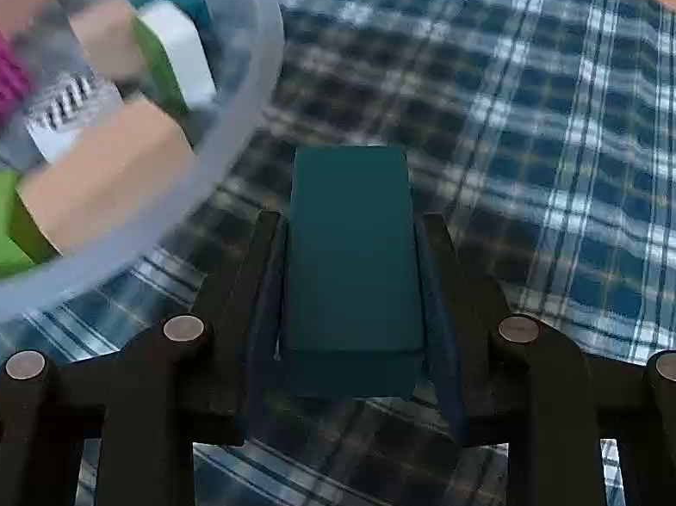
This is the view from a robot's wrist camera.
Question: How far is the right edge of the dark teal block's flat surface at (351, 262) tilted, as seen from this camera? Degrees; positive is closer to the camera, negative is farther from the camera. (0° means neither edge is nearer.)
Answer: 2

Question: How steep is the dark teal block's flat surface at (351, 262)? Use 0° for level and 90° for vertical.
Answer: 5°

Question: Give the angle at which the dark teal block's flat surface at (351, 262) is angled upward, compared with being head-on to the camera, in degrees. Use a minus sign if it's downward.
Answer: 32

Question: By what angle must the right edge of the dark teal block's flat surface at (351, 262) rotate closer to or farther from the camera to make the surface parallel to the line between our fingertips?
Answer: Turn it farther from the camera by 2°

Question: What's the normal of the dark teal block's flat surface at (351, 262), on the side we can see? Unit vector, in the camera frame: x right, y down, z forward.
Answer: x=-0.05, y=-0.55, z=-0.83

